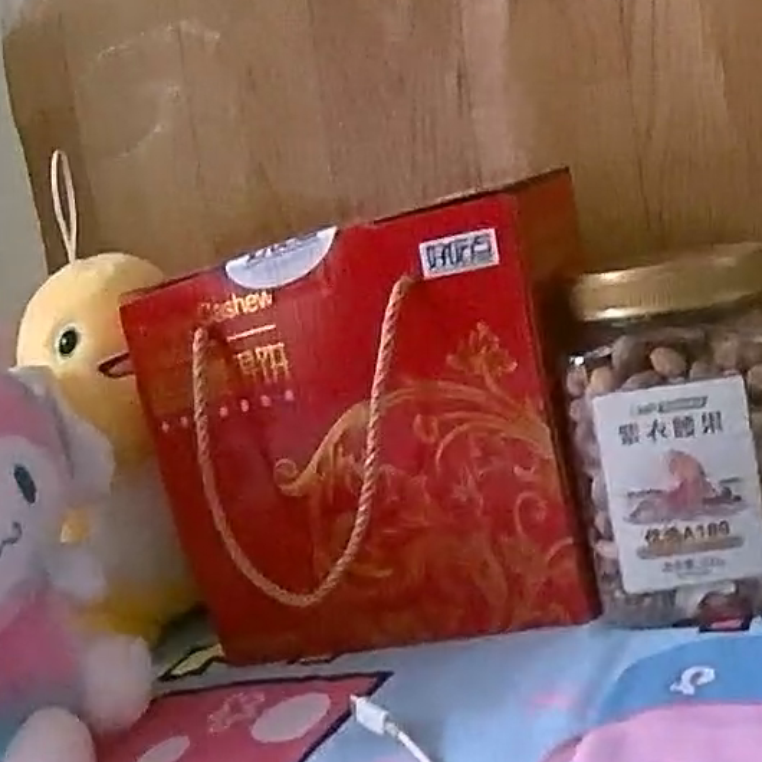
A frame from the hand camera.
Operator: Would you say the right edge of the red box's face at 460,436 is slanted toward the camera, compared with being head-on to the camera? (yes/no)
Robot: Yes.
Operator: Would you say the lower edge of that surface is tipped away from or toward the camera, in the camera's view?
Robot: Away from the camera.
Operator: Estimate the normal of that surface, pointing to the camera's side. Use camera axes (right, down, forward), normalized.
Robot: [-0.35, 0.26, -0.90]
